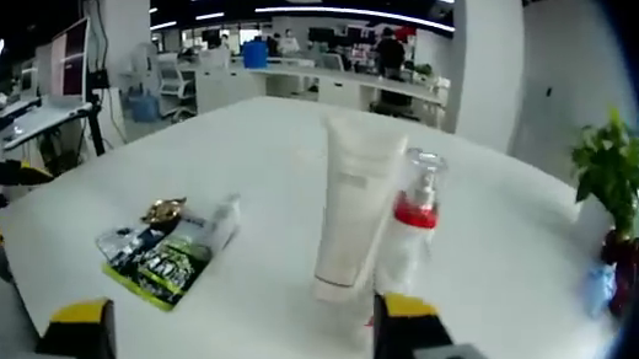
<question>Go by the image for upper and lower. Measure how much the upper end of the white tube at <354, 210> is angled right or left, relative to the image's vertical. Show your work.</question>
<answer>Ends: upper <370, 118>; lower <328, 300>
Result: 13 deg right.</answer>
